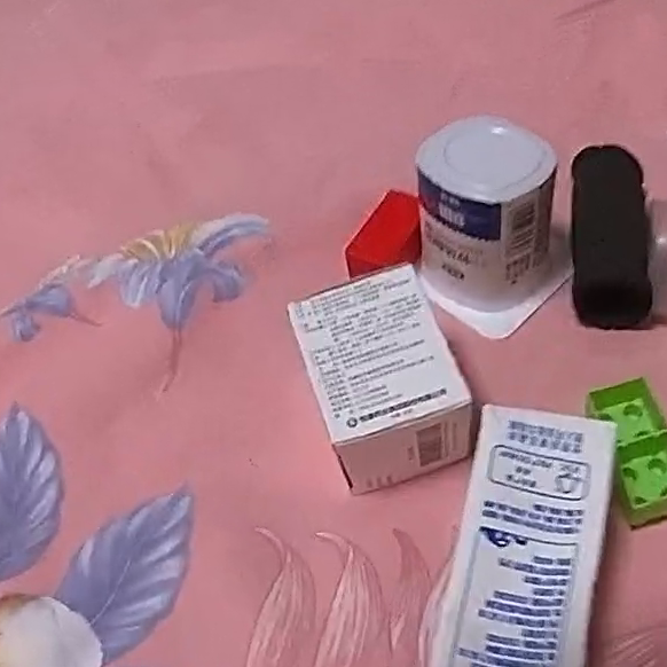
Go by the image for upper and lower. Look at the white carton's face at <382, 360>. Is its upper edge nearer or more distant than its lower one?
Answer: More distant.
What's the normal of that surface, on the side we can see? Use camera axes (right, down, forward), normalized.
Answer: x=-0.17, y=-0.54, z=-0.83
